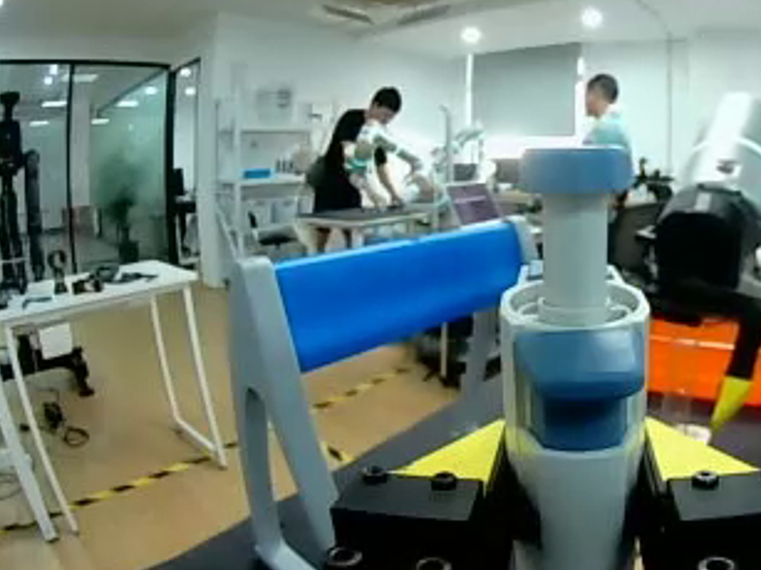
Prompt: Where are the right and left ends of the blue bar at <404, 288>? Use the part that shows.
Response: <522, 255> and <286, 321>

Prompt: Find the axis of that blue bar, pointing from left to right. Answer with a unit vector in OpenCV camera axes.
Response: (0.75, -0.19, 0.64)

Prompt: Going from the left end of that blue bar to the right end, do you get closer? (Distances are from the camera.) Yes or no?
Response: no

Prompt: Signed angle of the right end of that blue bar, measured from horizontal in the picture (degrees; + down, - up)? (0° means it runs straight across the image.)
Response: -16

